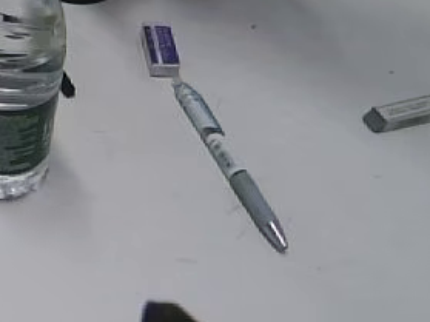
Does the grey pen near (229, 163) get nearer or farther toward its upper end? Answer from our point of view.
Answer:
farther
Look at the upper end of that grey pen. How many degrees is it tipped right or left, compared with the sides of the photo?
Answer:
32° left
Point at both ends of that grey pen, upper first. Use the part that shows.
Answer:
(176, 78) and (285, 252)
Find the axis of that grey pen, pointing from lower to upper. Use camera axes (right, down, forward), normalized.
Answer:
x=-0.41, y=-0.72, z=0.56
